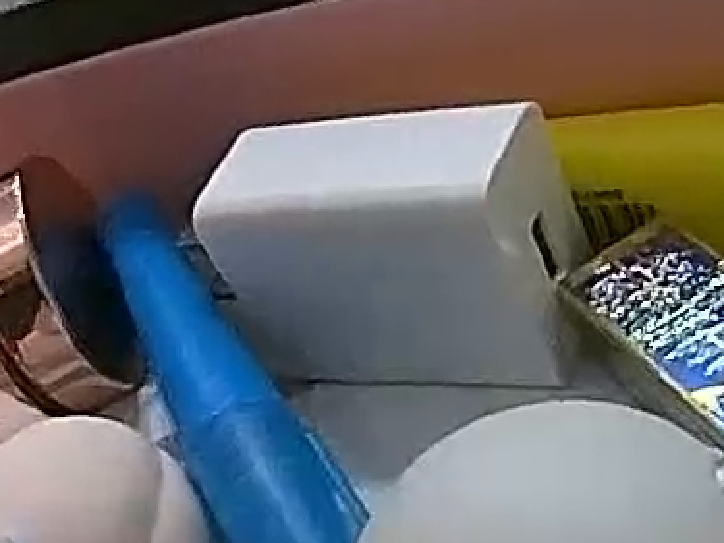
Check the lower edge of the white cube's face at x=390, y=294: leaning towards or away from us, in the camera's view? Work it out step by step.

Normal (right, down, forward): [-0.40, 0.63, -0.67]
Result: away

